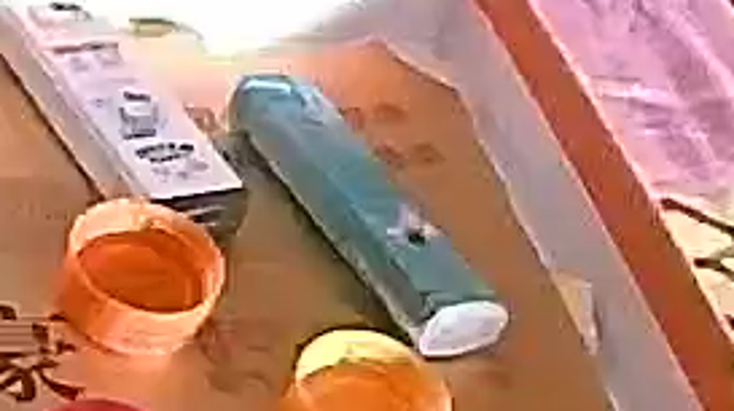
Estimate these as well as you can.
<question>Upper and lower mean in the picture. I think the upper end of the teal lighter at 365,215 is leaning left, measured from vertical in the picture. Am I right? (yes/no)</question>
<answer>yes</answer>
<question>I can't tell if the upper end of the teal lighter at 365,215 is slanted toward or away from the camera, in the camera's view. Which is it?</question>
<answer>away</answer>
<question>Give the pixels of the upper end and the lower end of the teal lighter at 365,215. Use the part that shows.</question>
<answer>247,75 and 480,356</answer>
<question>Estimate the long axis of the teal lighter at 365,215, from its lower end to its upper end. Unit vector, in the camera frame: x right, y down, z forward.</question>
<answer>(-0.53, -0.61, 0.59)</answer>
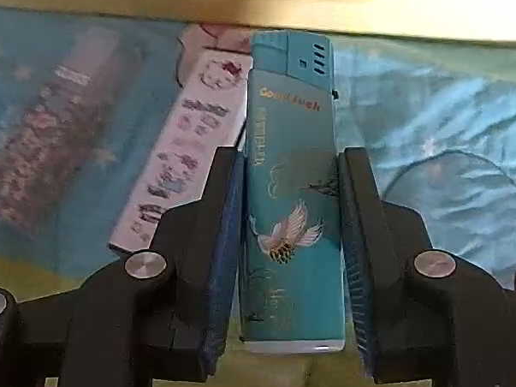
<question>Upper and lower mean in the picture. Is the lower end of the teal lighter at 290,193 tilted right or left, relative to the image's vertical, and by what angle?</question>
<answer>left by 2°</answer>
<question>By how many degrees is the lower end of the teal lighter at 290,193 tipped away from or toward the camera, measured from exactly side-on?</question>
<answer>toward by 21°</answer>
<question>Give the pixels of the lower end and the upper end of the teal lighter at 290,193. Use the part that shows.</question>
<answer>286,354 and 295,31</answer>
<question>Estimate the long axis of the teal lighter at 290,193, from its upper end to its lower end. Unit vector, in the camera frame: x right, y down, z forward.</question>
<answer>(-0.05, 0.95, -0.32)</answer>
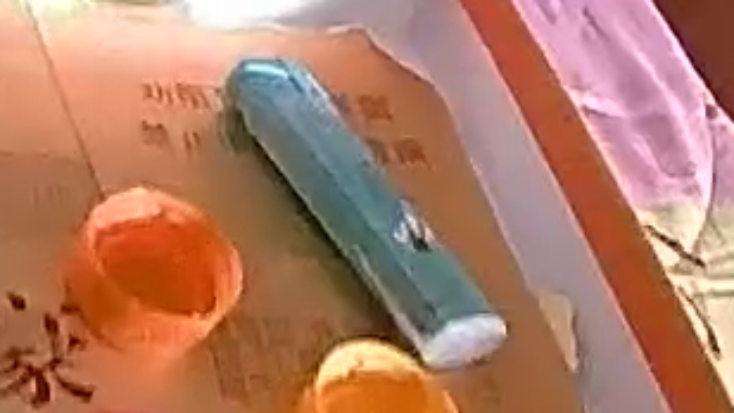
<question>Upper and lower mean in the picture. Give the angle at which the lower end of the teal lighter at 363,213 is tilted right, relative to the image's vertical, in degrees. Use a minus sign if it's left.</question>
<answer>38</answer>
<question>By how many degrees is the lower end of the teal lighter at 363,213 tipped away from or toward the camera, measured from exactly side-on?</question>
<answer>toward by 28°</answer>
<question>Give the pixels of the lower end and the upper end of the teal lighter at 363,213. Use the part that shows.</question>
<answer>480,367 and 242,61</answer>
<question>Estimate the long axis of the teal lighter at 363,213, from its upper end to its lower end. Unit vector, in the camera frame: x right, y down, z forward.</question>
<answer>(0.55, 0.69, -0.47)</answer>
